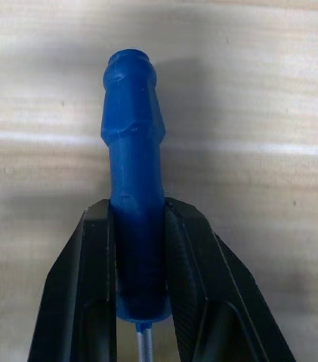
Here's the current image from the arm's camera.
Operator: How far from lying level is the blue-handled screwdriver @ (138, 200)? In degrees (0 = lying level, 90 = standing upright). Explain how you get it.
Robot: Ends: lower (147, 360); upper (128, 49)
Axis, upper to lower (right, down, forward): [0.07, 0.98, -0.16]
Up: [0.19, -0.24, -0.95]
Result: 4°
